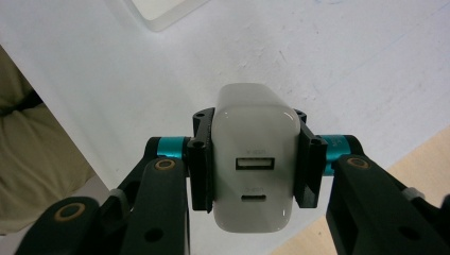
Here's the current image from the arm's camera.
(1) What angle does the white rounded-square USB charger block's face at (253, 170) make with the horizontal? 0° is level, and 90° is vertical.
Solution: 15°
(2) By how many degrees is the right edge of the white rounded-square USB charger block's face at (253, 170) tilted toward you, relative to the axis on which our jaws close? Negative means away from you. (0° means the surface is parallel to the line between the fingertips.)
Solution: 0
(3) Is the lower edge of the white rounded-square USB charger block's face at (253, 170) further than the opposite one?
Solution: Yep
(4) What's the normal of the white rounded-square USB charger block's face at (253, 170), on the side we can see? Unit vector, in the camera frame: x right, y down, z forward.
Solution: [0.01, 0.28, -0.96]
